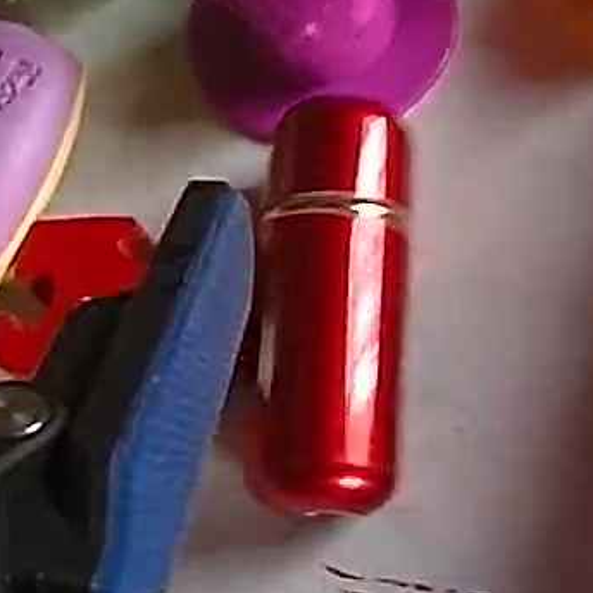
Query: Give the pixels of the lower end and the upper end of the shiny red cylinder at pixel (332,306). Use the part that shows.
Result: (321,515) and (347,96)
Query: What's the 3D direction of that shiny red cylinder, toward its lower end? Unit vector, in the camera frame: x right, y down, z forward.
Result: (-0.08, 0.95, -0.30)
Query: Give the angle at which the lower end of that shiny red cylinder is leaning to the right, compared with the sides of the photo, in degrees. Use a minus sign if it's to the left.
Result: -4
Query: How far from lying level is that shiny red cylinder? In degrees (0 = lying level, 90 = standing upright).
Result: 3 degrees.
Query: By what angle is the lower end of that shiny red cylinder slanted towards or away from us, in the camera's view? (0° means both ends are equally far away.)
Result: 18 degrees towards.
